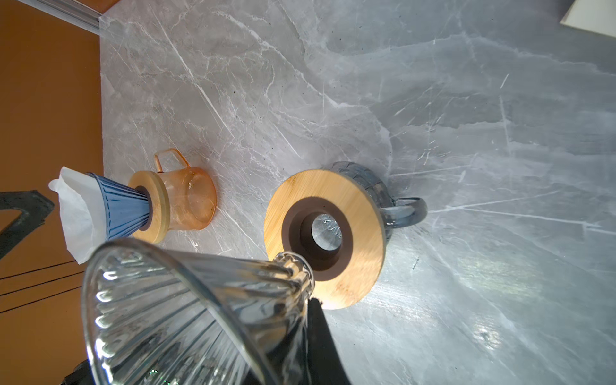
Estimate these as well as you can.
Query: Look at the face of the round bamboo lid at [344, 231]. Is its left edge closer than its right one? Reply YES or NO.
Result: NO
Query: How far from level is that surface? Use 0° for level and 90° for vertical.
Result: 1 degree
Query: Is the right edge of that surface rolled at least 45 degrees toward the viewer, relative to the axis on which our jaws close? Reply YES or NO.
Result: NO
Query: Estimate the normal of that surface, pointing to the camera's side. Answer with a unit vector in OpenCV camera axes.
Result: x=-0.48, y=0.06, z=-0.88
